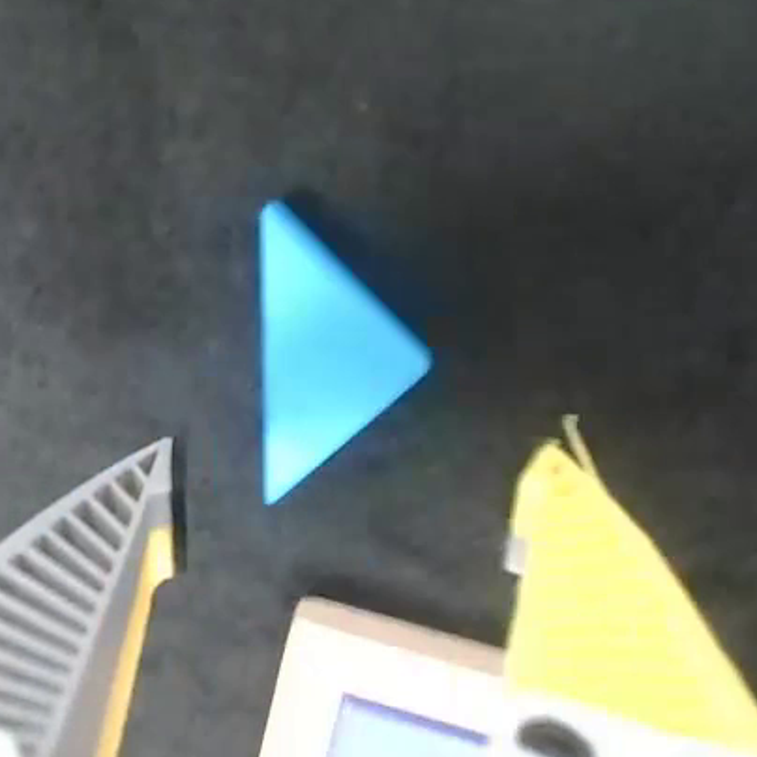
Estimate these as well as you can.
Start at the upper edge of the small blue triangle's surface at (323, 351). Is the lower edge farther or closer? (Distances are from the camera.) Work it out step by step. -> Normal (right, down, forward): x=-0.11, y=0.22, z=-0.97
Result: Farther.
